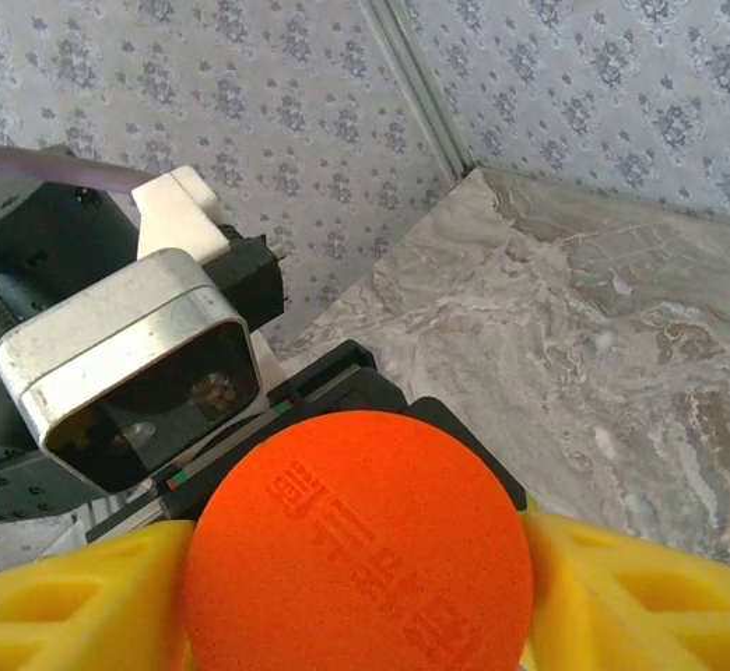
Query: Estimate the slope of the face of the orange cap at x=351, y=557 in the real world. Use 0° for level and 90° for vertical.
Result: 32°
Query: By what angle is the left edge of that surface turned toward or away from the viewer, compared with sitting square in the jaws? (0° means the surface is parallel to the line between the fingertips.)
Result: 0°
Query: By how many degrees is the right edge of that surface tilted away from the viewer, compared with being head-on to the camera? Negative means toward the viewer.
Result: -1
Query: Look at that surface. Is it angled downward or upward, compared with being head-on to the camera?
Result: upward
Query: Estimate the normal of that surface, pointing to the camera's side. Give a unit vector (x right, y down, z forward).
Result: (0.00, -0.51, -0.86)
